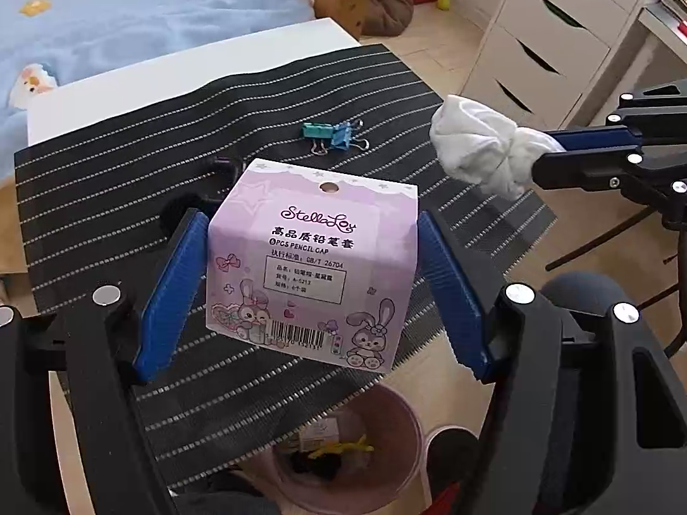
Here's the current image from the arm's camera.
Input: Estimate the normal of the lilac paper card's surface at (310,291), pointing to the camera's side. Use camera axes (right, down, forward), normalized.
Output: x=-0.09, y=0.29, z=-0.95
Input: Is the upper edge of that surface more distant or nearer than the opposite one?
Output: nearer
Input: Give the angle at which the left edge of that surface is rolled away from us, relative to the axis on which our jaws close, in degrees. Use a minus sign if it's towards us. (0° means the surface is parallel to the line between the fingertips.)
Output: 11
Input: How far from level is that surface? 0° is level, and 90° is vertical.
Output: 46 degrees
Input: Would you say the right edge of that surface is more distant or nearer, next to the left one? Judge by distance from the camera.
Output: nearer
